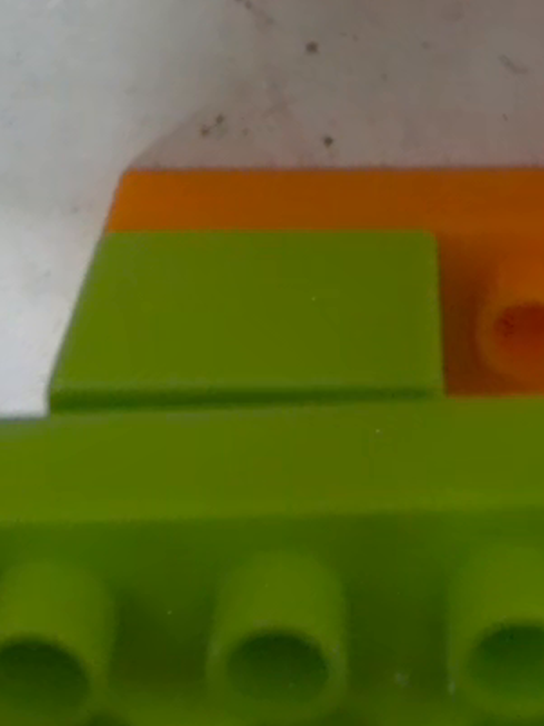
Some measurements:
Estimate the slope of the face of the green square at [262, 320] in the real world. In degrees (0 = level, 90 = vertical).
89 deg
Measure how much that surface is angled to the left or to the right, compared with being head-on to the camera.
Left by 3 deg
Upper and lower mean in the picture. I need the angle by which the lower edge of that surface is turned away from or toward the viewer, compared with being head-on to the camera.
Toward by 50 deg
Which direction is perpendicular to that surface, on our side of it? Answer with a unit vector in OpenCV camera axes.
(-0.03, -0.75, -0.66)
